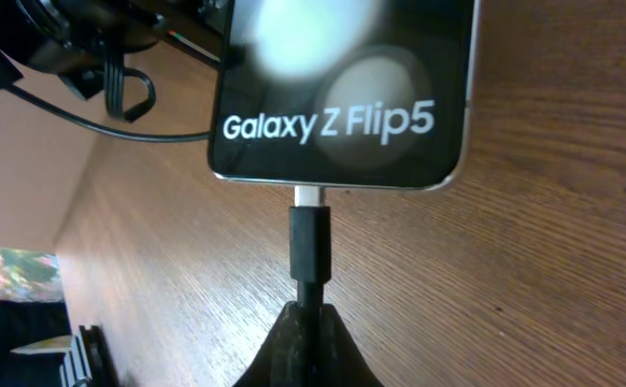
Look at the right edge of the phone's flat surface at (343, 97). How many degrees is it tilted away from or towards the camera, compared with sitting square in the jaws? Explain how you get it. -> Normal (right, down, forward): (-0.44, -0.10, -0.89)
Line between the fingertips: (1.00, 0.01, -0.01)
Result: towards by 25°
